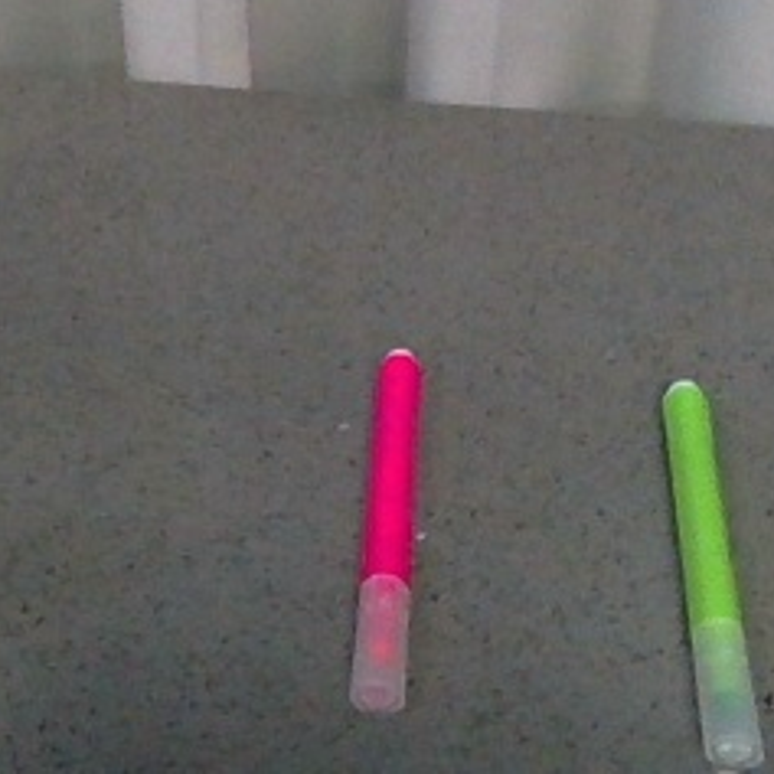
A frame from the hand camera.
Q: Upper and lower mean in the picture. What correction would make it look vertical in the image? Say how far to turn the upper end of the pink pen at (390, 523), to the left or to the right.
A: turn it 4° left
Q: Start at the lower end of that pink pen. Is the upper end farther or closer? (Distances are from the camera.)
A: farther
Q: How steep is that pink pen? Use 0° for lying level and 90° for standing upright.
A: 3°
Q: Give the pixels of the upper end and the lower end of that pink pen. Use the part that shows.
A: (402, 350) and (376, 712)
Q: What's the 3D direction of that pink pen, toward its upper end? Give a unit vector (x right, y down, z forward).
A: [0.07, -0.75, 0.66]
